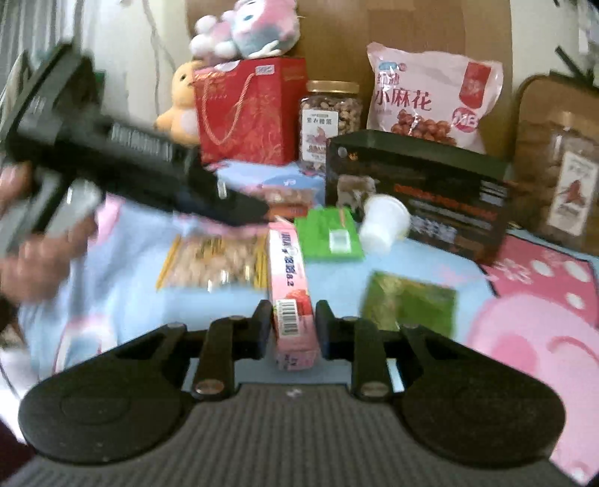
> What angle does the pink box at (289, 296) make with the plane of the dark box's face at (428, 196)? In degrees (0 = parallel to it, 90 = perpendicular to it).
46°.
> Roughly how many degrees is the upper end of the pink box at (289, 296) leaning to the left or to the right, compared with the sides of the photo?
Left by 7°.
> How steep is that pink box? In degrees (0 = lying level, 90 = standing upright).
9°.
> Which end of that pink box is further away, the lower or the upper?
Upper.
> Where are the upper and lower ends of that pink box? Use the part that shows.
(280, 221) and (299, 370)
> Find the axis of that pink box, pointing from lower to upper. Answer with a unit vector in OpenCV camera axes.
(-0.12, -0.66, 0.74)
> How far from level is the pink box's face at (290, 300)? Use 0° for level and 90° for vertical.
9°.
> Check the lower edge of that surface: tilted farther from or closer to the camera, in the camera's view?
Closer.
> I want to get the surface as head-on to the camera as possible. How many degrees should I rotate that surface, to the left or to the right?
Turn it right by 1°.
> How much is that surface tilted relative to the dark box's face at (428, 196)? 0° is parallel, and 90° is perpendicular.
81°.
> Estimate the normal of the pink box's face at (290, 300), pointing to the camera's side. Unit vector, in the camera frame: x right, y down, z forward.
(0.01, -0.75, -0.67)
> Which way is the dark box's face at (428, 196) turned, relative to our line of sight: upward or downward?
Down.
